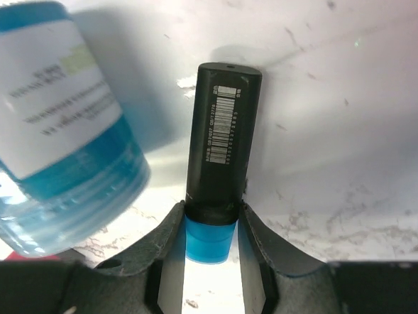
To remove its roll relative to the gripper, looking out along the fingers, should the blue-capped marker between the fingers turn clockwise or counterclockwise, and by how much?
Turn it 8° counterclockwise

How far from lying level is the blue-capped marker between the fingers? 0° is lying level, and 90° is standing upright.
7°

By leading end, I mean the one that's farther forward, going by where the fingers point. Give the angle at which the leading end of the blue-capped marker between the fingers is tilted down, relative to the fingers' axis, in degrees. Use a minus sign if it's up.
-70

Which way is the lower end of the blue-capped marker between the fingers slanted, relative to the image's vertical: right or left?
Left

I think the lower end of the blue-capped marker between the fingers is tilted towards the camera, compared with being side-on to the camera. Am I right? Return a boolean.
False

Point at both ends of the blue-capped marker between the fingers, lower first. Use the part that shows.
(204,263) and (233,64)

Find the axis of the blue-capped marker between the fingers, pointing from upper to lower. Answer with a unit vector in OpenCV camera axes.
x=-0.11, y=0.89, z=0.44

